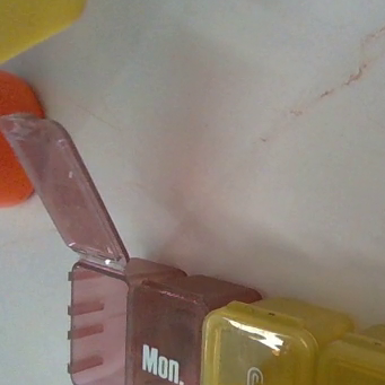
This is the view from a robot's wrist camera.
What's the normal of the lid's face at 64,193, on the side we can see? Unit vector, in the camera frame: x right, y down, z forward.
(-0.66, 0.42, -0.62)
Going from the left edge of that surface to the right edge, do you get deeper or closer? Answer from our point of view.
closer
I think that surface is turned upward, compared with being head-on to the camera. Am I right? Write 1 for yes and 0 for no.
0
